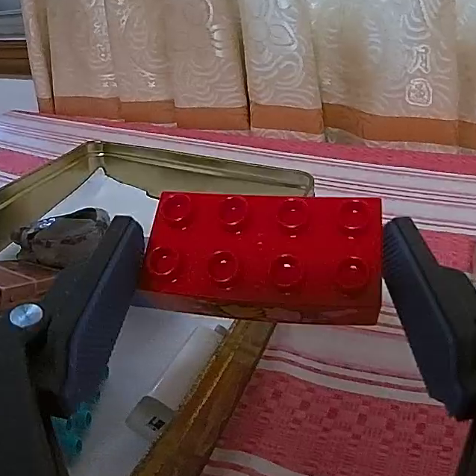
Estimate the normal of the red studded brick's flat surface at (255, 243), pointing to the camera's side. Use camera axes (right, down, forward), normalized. x=-0.11, y=-0.39, z=-0.91
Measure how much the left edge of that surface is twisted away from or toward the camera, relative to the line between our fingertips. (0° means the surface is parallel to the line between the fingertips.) 4 deg away.
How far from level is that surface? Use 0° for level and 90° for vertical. 35 deg.
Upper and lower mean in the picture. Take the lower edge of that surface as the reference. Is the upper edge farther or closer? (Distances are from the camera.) Farther.
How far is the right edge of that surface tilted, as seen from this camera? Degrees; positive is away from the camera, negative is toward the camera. -5
